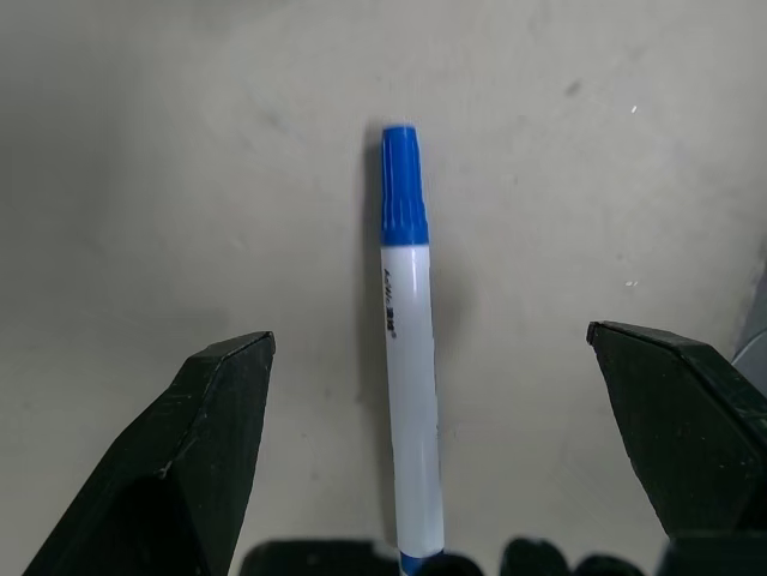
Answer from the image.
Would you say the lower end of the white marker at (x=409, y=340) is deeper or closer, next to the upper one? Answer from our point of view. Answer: Deeper.
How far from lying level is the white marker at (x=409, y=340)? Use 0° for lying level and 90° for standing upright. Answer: 1°.
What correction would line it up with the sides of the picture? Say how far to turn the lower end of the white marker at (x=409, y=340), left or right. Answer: Turn it left by 3°.
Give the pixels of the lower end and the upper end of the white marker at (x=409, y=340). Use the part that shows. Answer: (x=422, y=575) and (x=397, y=126)
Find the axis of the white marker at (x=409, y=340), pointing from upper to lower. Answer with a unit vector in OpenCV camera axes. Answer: [0.06, 0.99, 0.15]
